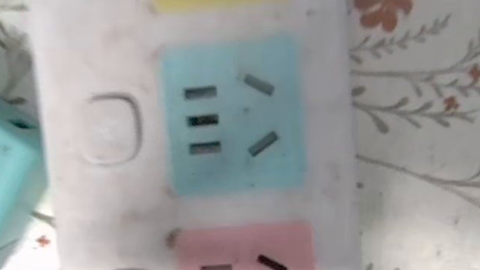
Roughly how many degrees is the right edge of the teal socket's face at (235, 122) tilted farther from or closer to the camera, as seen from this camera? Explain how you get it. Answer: Normal (right, down, forward): x=-0.06, y=0.06, z=-1.00
Result: 4 degrees closer
